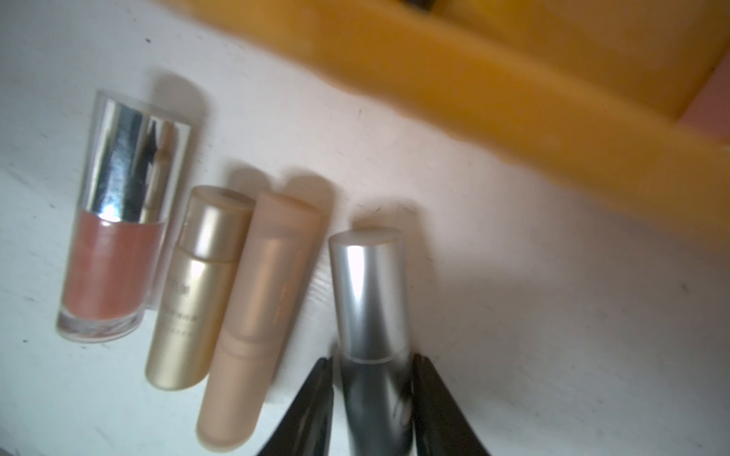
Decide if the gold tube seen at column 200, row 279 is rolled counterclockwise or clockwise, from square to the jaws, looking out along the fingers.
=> clockwise
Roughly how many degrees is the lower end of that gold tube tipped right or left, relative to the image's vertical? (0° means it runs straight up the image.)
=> 16° left
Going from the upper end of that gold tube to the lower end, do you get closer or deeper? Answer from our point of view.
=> deeper
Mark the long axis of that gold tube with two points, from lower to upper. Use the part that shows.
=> column 170, row 390 and column 226, row 189
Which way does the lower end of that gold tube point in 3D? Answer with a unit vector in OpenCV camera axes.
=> (-0.38, 0.90, 0.20)
